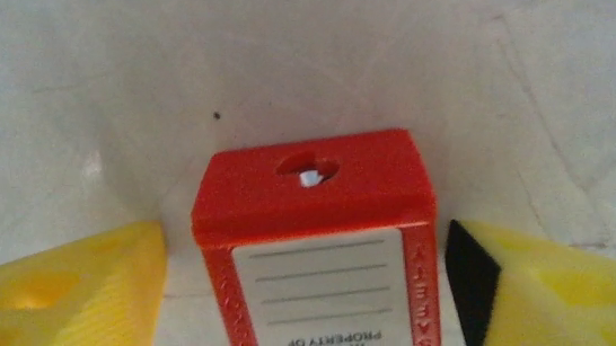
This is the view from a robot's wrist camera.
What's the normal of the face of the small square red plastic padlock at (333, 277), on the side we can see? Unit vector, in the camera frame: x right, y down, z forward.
(0.02, 0.54, -0.84)
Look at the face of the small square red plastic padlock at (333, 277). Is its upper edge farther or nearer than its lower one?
Nearer
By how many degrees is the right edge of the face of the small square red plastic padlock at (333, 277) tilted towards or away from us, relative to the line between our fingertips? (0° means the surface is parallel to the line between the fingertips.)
1 degree away
